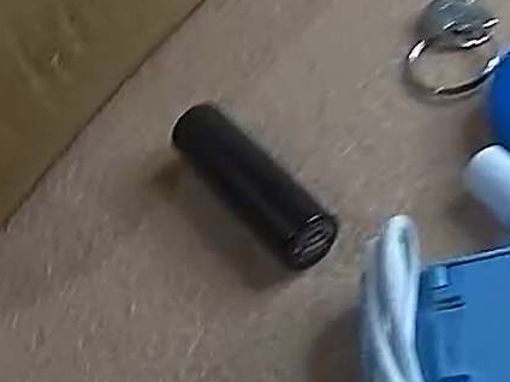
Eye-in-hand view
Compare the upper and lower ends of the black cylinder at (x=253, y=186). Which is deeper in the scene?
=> Upper.
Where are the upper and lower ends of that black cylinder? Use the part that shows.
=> (x=185, y=111) and (x=322, y=260)
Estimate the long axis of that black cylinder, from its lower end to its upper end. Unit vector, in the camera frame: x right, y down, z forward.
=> (-0.56, -0.60, 0.57)
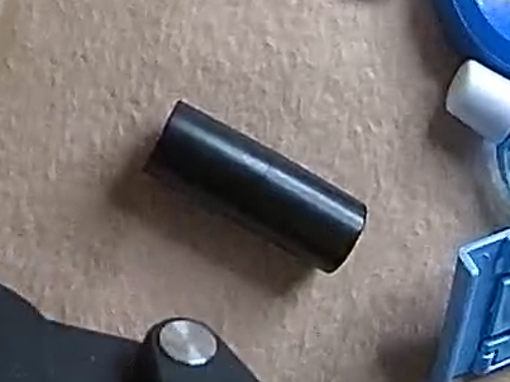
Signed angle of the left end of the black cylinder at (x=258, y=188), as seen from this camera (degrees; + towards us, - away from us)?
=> 13
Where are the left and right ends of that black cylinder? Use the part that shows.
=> (x=159, y=134) and (x=354, y=243)
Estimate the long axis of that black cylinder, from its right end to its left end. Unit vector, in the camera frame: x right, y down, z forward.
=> (-0.86, -0.47, -0.21)
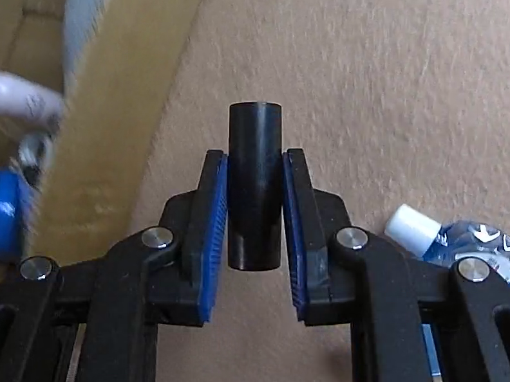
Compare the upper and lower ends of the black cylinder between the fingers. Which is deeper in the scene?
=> Lower.
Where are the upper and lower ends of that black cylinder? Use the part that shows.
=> (x=258, y=101) and (x=253, y=272)
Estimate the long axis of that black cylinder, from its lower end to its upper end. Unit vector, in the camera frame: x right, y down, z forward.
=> (0.03, -0.98, -0.17)
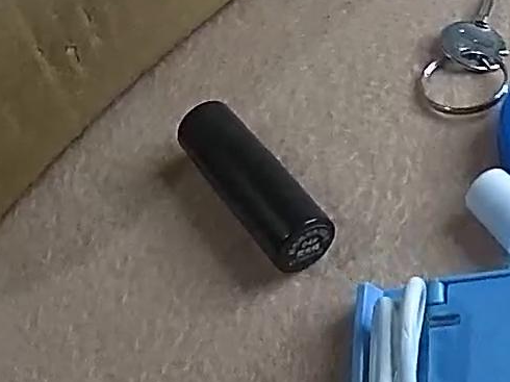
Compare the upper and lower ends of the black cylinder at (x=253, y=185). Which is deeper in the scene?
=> Upper.
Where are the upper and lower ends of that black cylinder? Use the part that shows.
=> (x=191, y=109) and (x=315, y=262)
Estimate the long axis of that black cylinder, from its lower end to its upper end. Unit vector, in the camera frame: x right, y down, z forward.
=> (-0.51, -0.63, 0.58)
